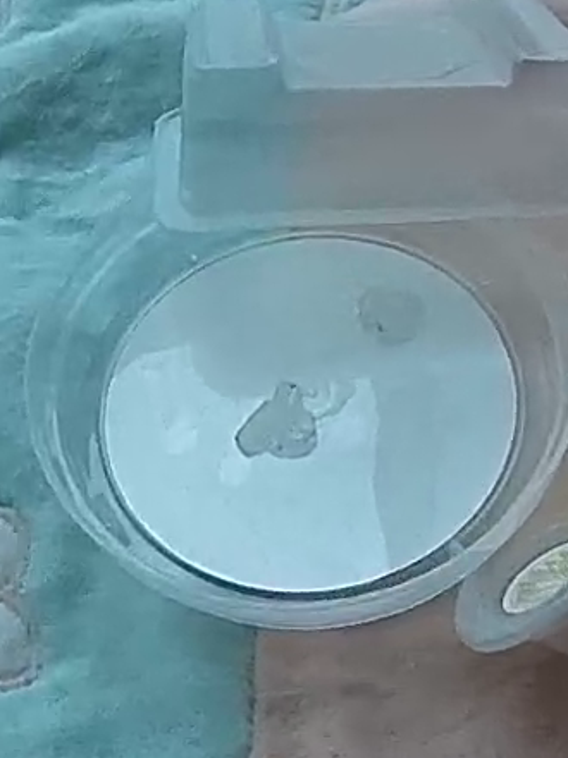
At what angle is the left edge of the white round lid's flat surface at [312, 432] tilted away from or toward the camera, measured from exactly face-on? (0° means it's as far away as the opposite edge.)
0°
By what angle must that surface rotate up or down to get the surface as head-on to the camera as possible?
Turn it 26° down
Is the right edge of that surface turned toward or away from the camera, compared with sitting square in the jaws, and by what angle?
2° toward the camera
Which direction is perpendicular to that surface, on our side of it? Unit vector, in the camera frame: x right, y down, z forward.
x=-0.03, y=-0.48, z=-0.87
